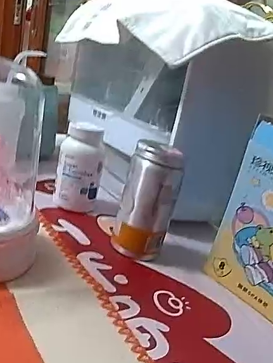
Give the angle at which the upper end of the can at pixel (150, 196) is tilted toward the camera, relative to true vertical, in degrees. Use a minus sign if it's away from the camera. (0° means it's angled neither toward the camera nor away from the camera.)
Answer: -5
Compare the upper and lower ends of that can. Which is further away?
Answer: lower
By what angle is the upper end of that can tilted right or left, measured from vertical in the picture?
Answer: right by 15°
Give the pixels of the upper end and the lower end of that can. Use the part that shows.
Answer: (165, 134) and (132, 258)
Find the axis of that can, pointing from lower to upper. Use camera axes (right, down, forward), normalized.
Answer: x=0.25, y=-0.95, z=-0.21
